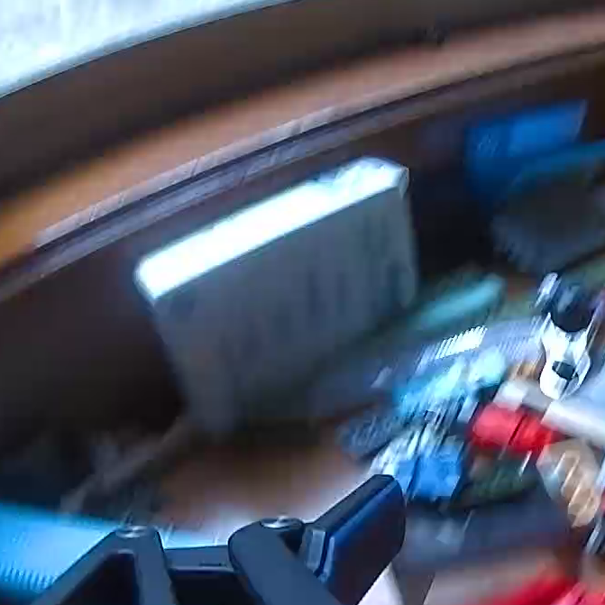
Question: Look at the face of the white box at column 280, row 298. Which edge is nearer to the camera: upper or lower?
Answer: The upper edge

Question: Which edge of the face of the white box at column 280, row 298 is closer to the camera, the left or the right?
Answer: The left edge

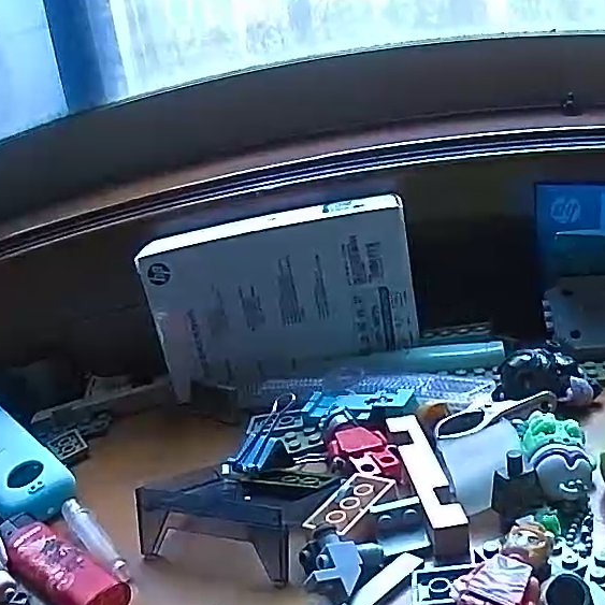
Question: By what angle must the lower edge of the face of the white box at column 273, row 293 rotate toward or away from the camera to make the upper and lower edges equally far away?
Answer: Turn it toward the camera by 16°

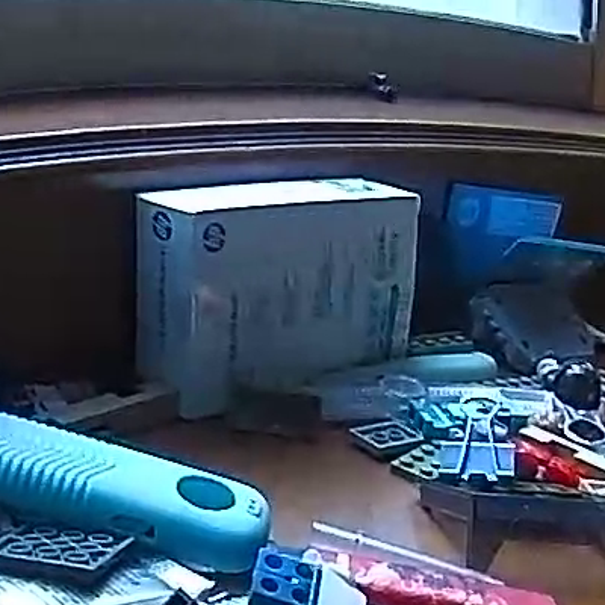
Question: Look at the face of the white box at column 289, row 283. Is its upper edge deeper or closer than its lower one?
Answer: Closer

